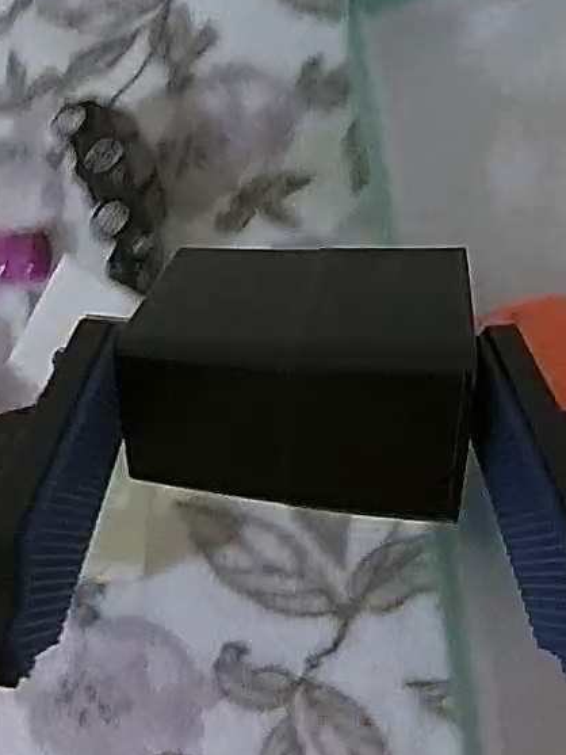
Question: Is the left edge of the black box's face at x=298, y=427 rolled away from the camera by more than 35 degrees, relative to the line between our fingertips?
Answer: No

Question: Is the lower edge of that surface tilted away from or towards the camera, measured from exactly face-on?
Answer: Away from the camera

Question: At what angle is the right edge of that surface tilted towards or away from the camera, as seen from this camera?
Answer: Towards the camera by 15 degrees

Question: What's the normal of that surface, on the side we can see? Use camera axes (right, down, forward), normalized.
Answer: (-0.23, 0.50, -0.83)

